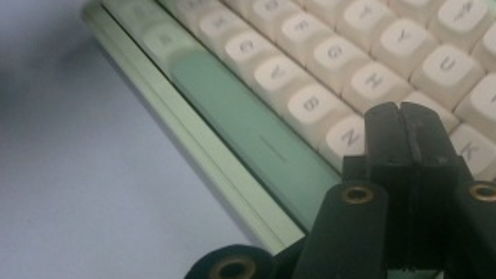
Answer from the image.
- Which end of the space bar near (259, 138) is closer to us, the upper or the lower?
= lower
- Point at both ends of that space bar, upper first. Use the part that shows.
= (181, 59) and (329, 209)
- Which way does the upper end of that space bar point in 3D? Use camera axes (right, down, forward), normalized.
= x=-0.53, y=-0.57, z=0.63
